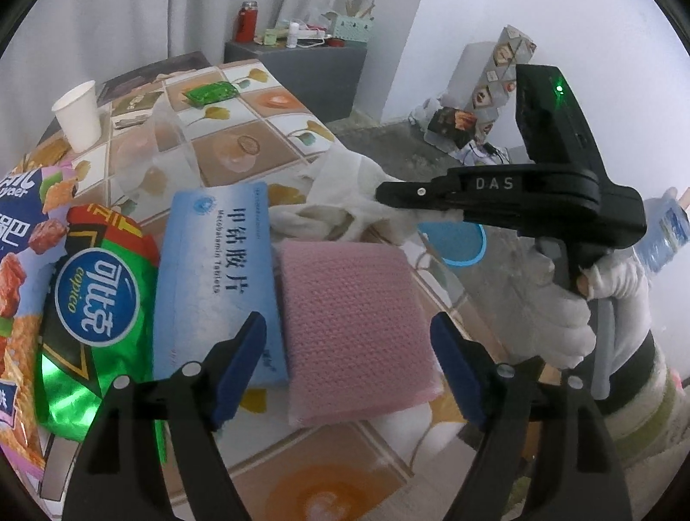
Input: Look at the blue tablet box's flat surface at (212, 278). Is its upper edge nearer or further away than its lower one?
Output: further away
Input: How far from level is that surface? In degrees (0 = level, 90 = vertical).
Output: 1 degree
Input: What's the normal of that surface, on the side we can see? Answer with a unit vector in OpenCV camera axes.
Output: x=0.21, y=-0.52, z=-0.83
